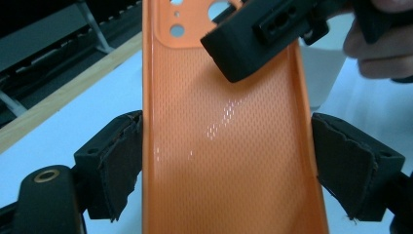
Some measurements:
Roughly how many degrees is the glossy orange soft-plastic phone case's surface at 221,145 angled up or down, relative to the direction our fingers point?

32° up.

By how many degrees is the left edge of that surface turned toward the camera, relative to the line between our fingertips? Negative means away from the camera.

0

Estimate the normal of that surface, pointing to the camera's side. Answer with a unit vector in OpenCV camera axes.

[0.00, -0.26, -0.97]

